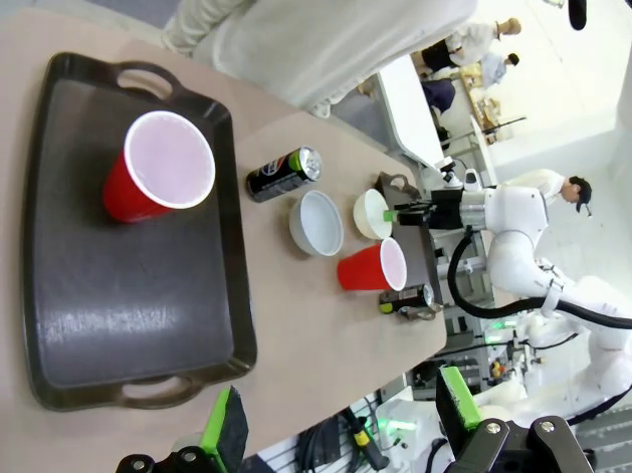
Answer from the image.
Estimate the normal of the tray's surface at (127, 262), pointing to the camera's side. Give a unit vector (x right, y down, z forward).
x=0.79, y=-0.23, z=-0.57
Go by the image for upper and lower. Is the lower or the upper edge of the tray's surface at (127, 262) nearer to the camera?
lower
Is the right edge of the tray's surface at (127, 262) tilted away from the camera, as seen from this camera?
yep
